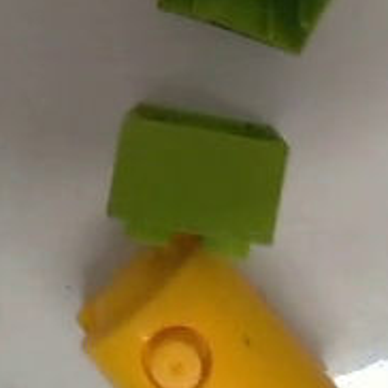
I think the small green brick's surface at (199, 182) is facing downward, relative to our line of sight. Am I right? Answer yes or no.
yes
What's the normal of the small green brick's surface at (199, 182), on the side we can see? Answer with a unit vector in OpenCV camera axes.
(-0.03, 0.20, -0.98)
